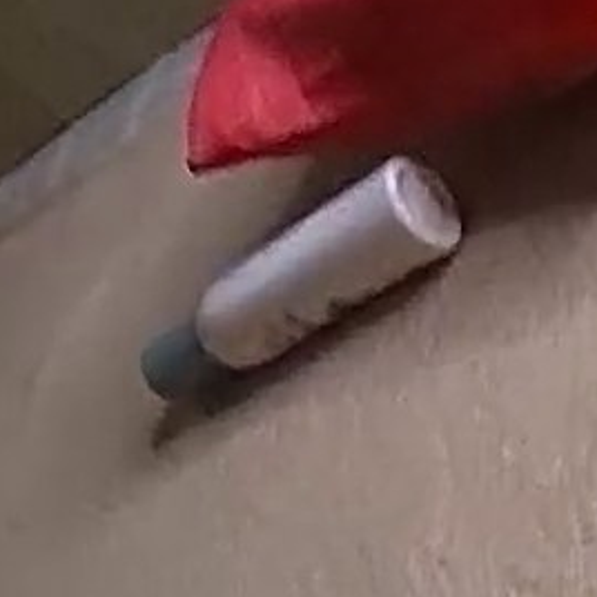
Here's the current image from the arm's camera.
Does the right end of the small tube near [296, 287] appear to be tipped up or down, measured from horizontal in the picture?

up

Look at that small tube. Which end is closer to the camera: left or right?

right

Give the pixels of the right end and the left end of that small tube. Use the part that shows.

[446, 190] and [151, 390]

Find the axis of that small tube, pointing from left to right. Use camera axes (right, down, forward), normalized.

(0.68, -0.47, -0.57)

